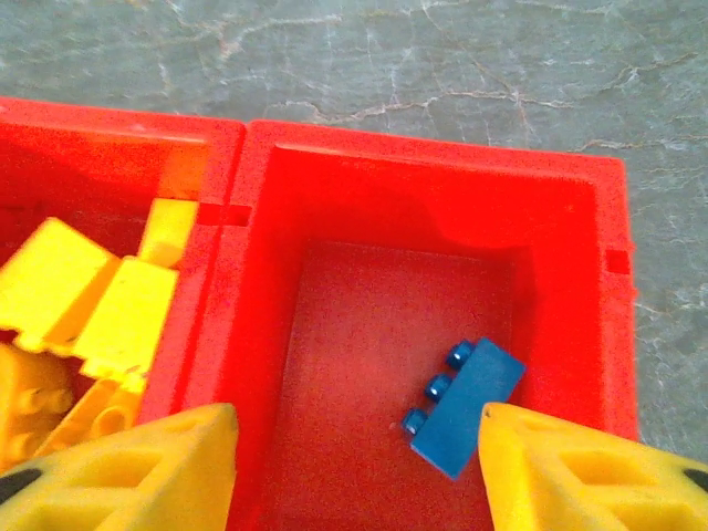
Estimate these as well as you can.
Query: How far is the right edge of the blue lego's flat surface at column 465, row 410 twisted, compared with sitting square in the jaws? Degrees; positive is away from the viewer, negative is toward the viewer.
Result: -4
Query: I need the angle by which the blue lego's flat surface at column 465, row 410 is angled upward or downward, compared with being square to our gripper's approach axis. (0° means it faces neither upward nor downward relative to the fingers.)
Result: Upward by 45°
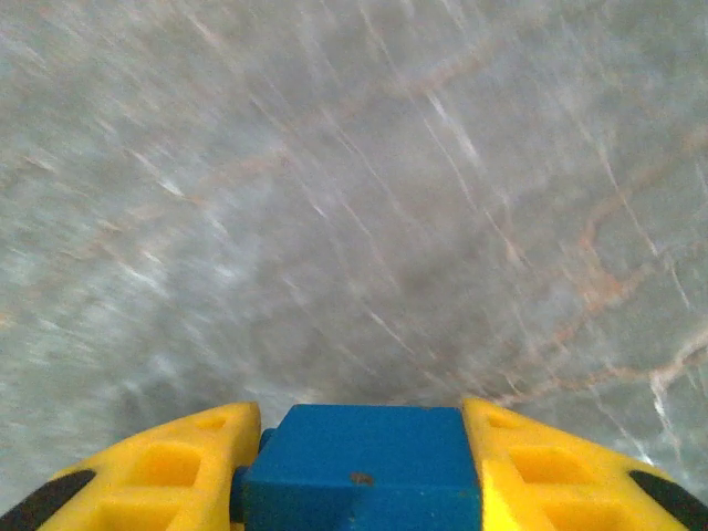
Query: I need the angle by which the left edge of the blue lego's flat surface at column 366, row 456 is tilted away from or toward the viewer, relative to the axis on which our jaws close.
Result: Toward the viewer by 2°
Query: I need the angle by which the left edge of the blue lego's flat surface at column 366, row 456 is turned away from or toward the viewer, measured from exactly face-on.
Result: Toward the viewer by 5°
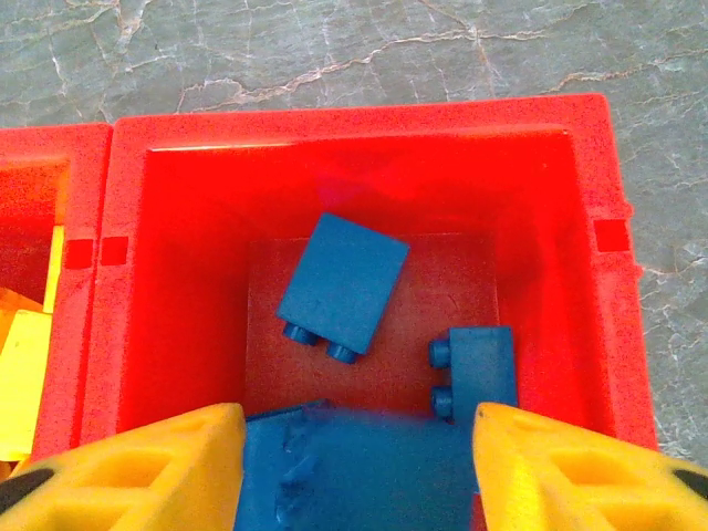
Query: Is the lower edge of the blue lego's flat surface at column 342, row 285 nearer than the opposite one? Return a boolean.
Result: True
